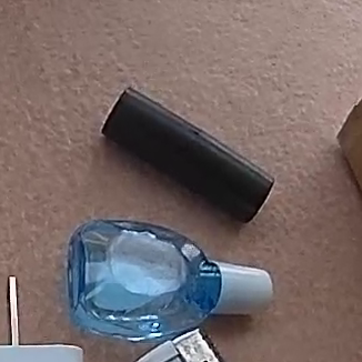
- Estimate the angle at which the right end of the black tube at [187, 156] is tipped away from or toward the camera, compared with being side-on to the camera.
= 1° away
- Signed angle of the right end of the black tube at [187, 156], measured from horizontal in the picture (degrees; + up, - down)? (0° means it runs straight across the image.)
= -34
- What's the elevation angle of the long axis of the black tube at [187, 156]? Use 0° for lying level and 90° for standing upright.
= 2°
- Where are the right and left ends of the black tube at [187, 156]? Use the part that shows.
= [262, 207] and [111, 107]
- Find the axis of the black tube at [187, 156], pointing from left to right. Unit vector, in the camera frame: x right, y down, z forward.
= [0.84, 0.55, 0.03]
